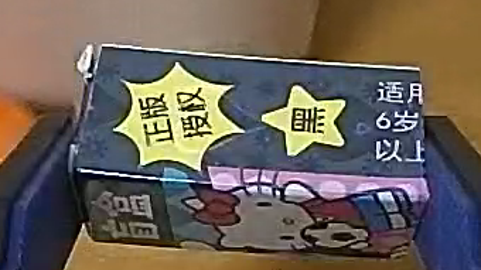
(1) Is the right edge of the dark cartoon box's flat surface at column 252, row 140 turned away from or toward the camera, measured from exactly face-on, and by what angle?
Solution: Away by 4°.
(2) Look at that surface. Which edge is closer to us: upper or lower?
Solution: Lower.
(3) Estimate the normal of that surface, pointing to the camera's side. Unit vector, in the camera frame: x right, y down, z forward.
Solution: (0.05, -0.59, -0.80)
